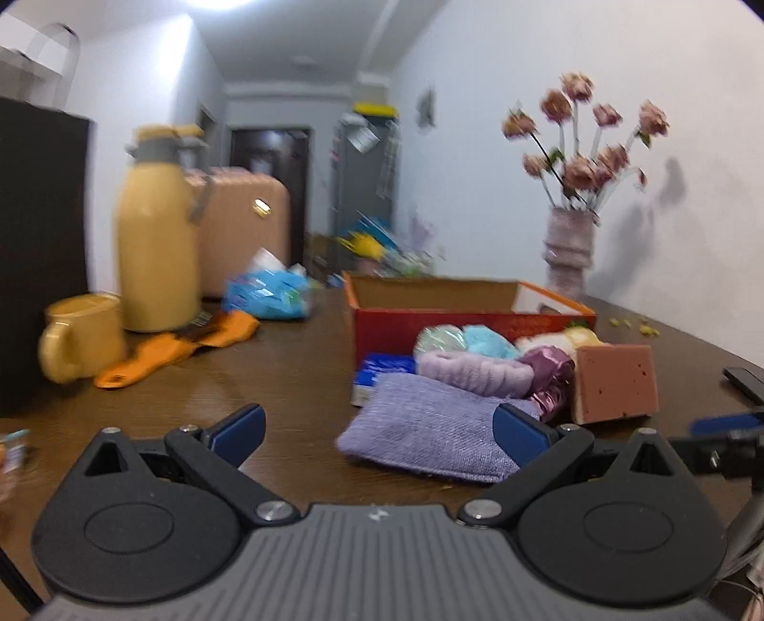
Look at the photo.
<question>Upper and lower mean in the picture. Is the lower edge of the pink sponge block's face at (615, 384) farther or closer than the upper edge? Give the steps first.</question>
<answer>Normal (right, down, forward): (0.07, -0.34, -0.94)
Result: Closer.</answer>
